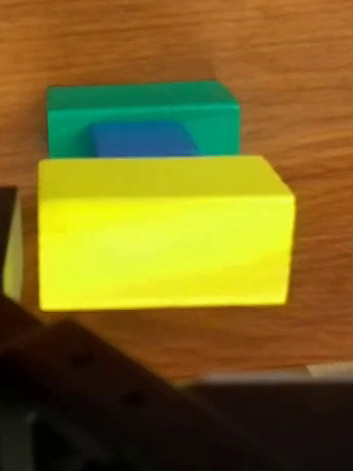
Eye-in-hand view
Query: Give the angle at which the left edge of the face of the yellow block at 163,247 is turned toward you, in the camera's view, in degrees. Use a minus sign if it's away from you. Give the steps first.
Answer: Normal (right, down, forward): x=0.14, y=0.45, z=-0.88
Result: 8
